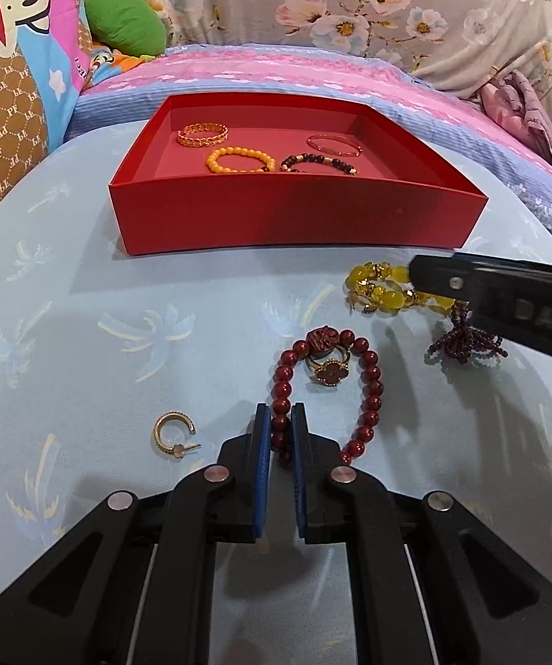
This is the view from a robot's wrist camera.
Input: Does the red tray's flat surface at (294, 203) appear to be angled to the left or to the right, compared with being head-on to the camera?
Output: Right.
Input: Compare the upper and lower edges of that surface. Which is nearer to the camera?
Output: Upper.
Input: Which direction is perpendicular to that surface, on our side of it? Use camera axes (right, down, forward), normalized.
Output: [0.16, 0.83, -0.54]
